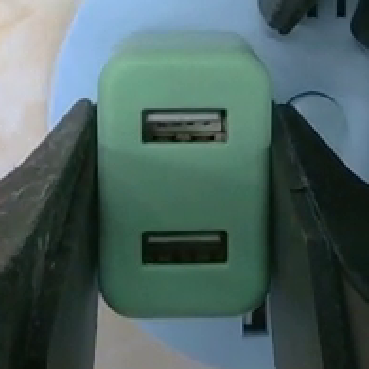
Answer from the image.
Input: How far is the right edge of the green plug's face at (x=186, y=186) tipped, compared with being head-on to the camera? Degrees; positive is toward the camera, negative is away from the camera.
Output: -3
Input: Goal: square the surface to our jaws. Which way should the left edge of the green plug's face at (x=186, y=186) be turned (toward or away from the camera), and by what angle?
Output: turn it away from the camera by 4 deg
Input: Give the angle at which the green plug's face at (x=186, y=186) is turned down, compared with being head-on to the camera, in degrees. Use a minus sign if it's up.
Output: 13
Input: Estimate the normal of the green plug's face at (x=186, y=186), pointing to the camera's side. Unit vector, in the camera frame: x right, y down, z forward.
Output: [0.05, 0.22, -0.97]
